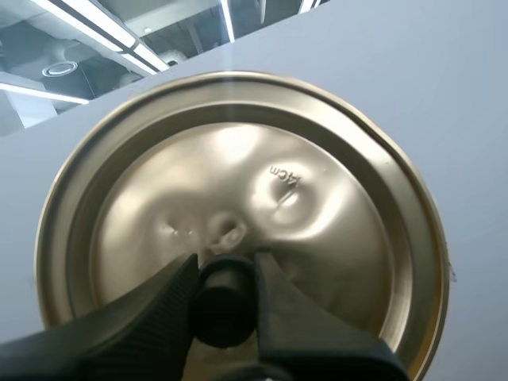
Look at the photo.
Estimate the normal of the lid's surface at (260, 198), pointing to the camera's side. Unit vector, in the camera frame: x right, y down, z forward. [-0.09, 0.02, -1.00]
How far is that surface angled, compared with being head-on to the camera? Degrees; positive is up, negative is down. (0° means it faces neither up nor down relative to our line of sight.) -3
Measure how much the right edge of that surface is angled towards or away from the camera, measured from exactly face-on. 4 degrees towards the camera
